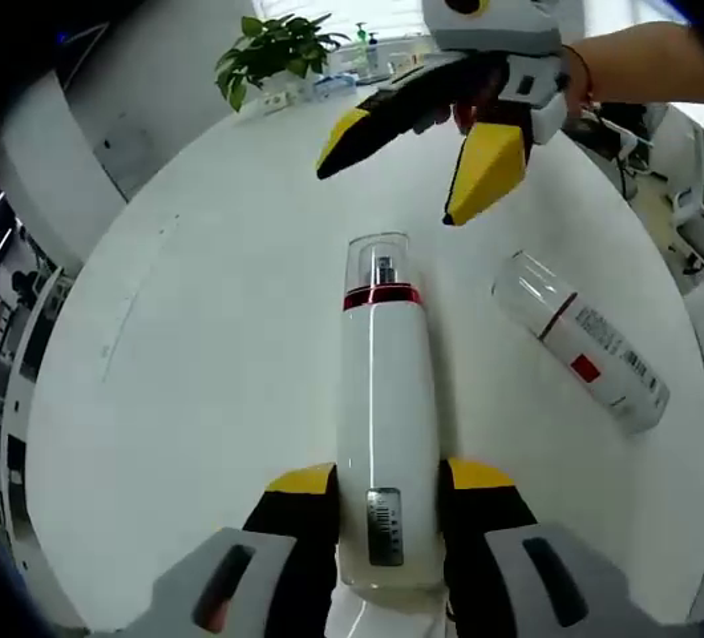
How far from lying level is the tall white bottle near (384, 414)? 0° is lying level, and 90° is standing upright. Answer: 1 degree
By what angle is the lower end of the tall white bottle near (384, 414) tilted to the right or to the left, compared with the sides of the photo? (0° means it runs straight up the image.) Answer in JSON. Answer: {"direction": "right", "degrees": 2}
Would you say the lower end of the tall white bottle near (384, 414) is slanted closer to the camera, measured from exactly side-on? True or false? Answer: true
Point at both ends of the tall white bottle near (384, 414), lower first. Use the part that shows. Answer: (392, 590) and (377, 233)
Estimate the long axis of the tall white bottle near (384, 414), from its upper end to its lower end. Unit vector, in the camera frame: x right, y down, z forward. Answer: (-0.02, 0.85, -0.53)
